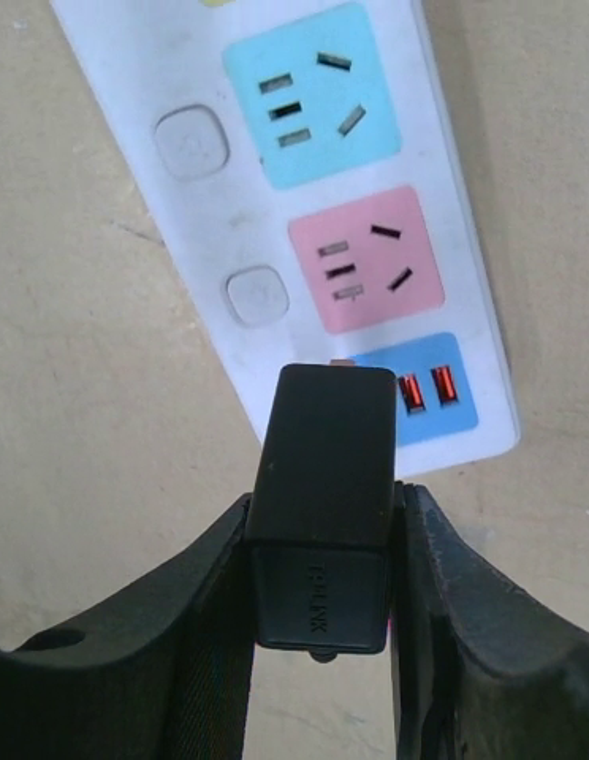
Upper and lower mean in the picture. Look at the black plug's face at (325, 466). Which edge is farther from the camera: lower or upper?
upper
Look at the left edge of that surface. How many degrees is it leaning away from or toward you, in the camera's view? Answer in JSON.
{"direction": "away", "degrees": 1}
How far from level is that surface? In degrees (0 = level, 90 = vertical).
83°
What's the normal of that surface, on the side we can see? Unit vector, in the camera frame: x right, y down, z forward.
(-0.04, -0.78, -0.62)
